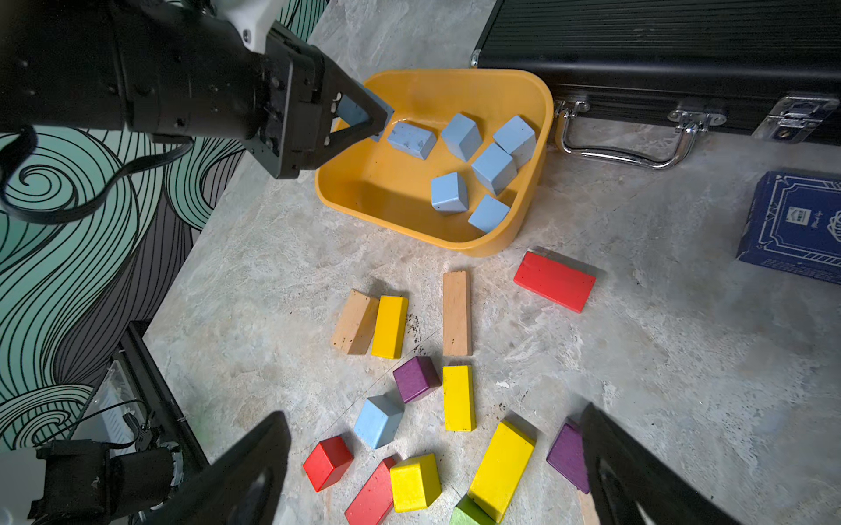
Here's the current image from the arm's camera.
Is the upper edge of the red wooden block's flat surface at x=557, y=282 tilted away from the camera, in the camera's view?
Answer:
yes
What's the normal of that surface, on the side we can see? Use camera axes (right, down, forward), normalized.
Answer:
[-0.42, -0.28, -0.86]
